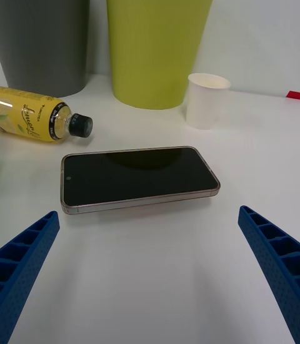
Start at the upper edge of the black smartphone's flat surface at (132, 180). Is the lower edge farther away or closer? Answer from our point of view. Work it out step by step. Normal (right, down, forward): [0.11, -0.76, -0.64]
Result: Closer
